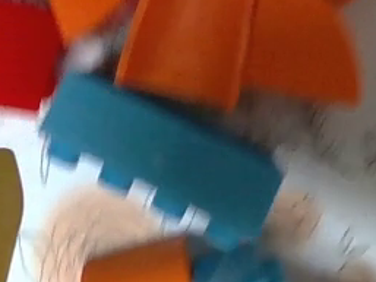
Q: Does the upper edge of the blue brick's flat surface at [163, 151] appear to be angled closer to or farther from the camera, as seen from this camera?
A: closer
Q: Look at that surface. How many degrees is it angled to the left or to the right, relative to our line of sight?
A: 5° left
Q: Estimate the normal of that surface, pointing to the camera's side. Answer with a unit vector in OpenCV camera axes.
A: [-0.05, 0.15, -0.99]
